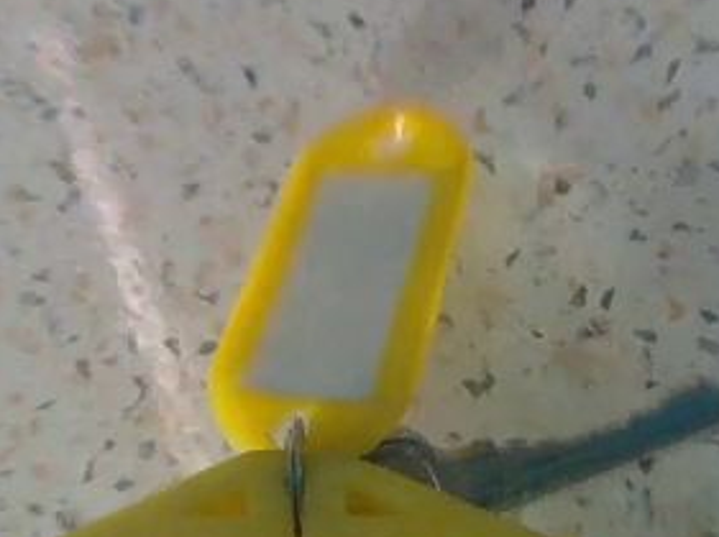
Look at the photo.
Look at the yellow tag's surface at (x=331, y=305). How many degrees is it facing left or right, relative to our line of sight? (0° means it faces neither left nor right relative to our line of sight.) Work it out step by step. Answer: Normal (right, down, forward): x=-0.13, y=-0.55, z=-0.82
Result: Left by 11°
